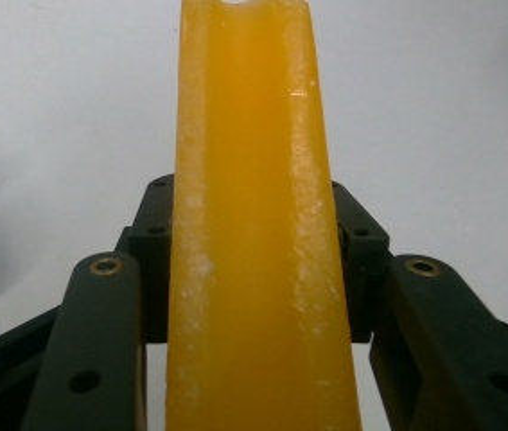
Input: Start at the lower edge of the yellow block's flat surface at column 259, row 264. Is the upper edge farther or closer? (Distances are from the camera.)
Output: Farther.
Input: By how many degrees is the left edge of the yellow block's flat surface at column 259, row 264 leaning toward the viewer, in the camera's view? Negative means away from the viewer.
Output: 5
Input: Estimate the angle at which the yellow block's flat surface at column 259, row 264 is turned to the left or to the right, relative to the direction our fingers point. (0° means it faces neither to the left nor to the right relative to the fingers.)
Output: 1 degree to the left.
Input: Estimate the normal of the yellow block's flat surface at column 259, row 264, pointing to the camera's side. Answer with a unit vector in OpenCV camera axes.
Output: x=0.07, y=-0.32, z=-0.94
